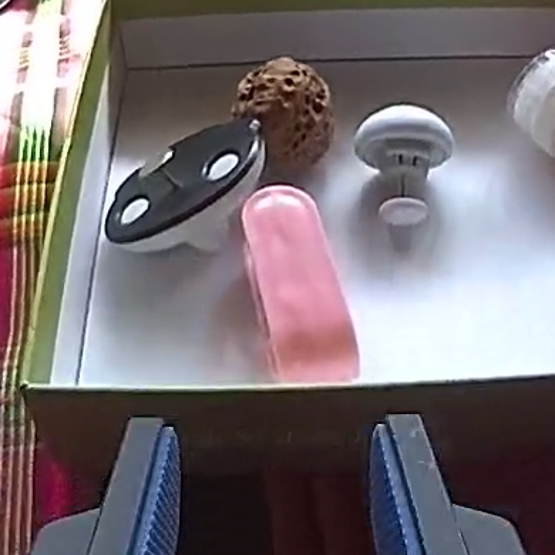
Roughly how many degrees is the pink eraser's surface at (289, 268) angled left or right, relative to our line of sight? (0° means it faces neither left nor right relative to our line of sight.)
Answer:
Right by 2 degrees.
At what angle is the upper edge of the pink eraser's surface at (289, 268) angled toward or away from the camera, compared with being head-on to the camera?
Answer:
Away by 33 degrees.
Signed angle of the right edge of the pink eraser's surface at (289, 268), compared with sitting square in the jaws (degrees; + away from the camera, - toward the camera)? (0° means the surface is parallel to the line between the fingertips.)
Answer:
0
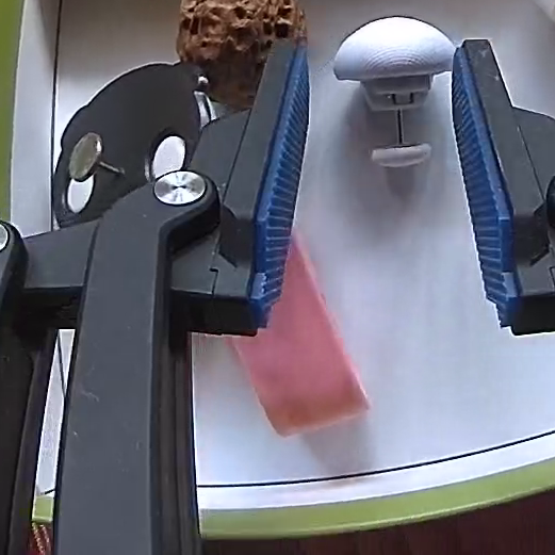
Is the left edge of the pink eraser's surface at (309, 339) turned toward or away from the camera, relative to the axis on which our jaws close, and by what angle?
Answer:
Toward by 6 degrees.
